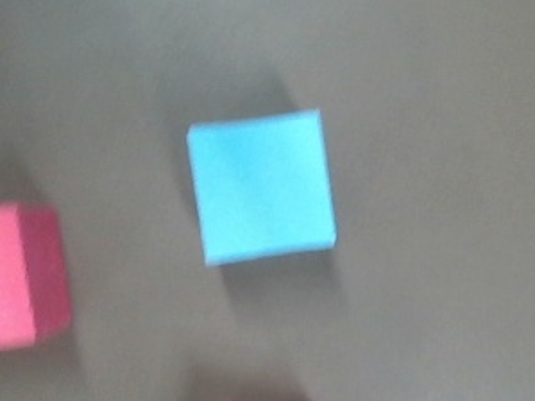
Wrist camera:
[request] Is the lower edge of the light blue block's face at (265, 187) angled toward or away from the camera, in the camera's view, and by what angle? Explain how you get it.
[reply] Normal (right, down, forward): [-0.01, -0.03, -1.00]
Result: 3 deg toward
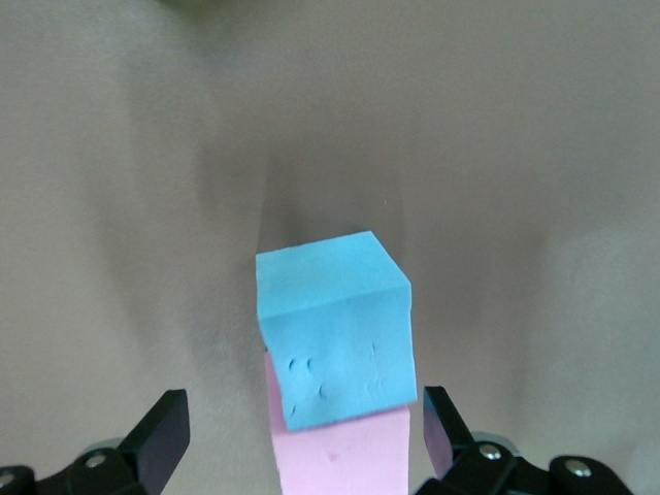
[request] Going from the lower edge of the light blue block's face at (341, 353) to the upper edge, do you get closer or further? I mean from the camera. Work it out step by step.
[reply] Normal (right, down, forward): [0.16, 0.35, -0.92]
Result: closer
